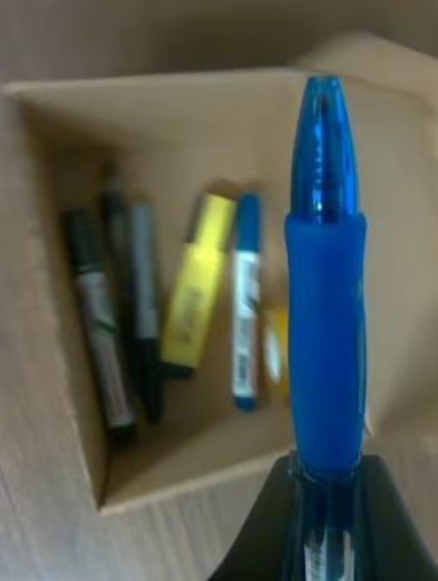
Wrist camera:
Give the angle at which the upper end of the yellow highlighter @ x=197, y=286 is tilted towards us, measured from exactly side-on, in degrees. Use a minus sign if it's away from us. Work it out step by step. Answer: Ends: upper x=220, y=196; lower x=173, y=377
Axis, lower to upper (right, down, forward): x=0.25, y=-0.97, z=0.02
Result: -1
